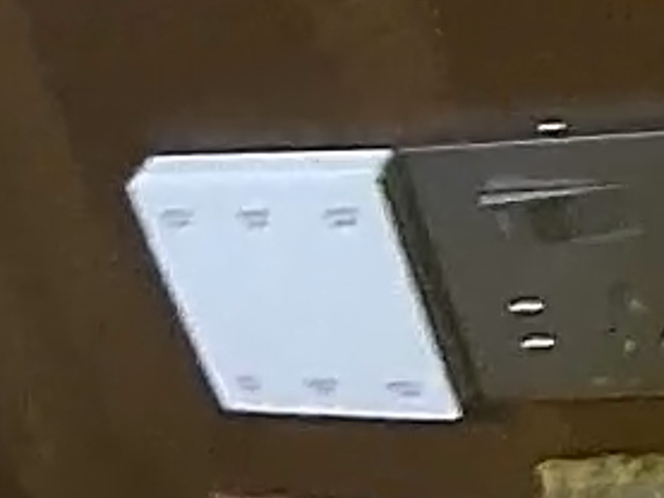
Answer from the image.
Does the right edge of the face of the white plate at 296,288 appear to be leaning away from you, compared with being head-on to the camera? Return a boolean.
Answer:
False
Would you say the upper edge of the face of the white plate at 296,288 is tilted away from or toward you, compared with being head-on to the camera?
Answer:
Toward me.
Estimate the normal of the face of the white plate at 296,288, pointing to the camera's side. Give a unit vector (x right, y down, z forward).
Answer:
(-0.40, 0.58, -0.71)
